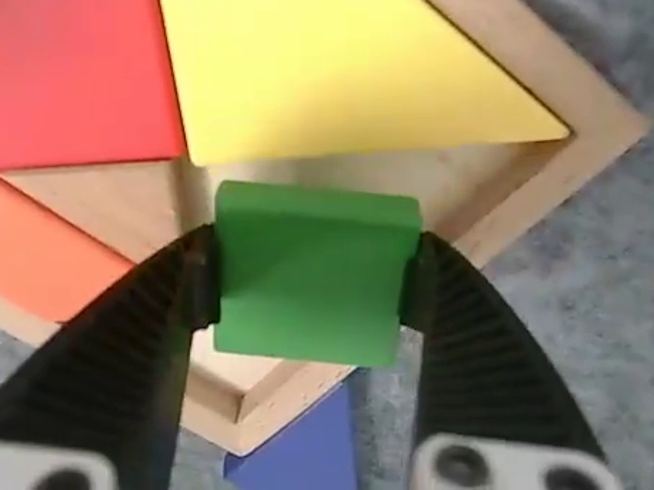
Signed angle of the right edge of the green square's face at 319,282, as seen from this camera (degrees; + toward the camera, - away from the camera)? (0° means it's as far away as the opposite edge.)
4
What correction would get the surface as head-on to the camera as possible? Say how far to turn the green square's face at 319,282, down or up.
Turn it up by 37°
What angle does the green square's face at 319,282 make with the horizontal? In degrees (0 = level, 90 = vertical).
4°
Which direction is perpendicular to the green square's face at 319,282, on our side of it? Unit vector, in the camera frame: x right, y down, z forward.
[-0.04, 0.55, -0.83]
